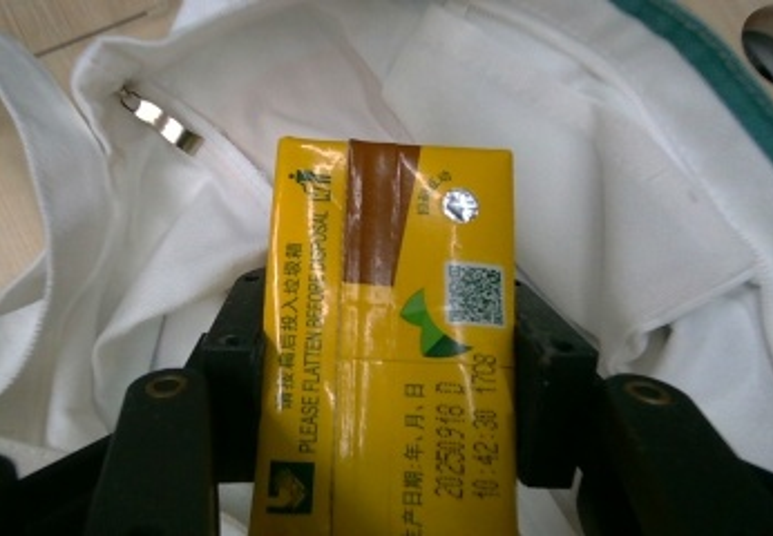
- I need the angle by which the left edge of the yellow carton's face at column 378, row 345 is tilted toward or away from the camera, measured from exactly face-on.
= Toward the camera by 5°
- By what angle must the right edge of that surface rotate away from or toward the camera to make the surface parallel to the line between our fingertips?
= Turn it away from the camera by 1°
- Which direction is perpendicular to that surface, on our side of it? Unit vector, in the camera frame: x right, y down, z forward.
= [0.10, -0.20, -0.97]
